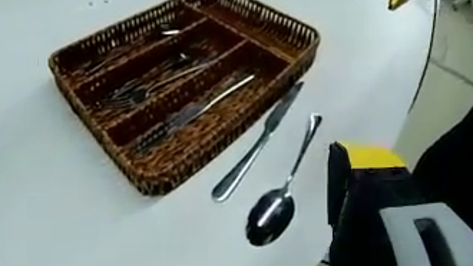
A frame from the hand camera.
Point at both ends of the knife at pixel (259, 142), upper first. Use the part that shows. (298, 80) and (216, 201)
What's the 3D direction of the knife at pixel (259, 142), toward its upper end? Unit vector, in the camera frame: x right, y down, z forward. x=0.50, y=-0.67, z=0.55
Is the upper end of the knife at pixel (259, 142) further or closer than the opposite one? further
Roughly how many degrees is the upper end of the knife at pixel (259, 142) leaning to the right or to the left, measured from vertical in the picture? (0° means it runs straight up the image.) to the right by 34°
